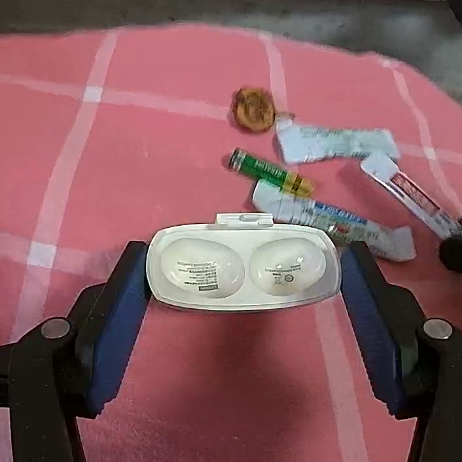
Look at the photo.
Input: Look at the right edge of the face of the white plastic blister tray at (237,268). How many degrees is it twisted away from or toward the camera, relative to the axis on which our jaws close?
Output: 5° away
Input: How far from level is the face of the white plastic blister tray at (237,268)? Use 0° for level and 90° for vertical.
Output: 34°
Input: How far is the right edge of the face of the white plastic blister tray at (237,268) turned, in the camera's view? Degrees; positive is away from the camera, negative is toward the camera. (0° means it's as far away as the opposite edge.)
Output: 5
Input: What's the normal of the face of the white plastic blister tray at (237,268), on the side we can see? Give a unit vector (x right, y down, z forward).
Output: x=0.08, y=-0.04, z=-1.00
